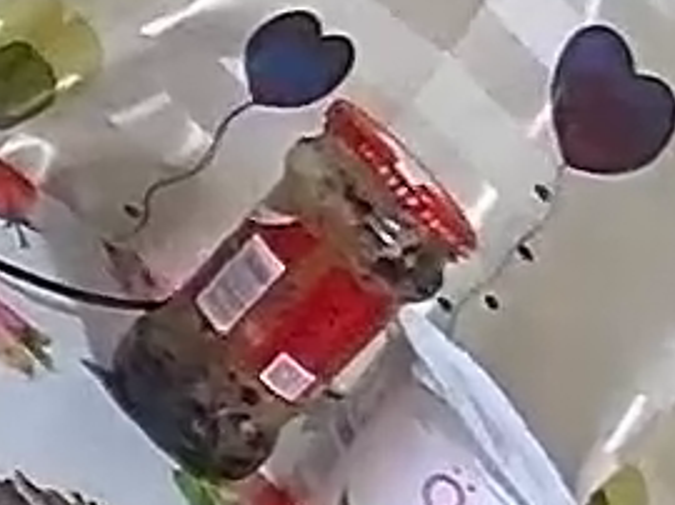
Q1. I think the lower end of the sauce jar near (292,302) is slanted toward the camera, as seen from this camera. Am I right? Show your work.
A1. Ends: lower (161,446); upper (418,157)
Axis, upper to lower (right, down, forward): [-0.68, 0.72, 0.16]
Result: No.

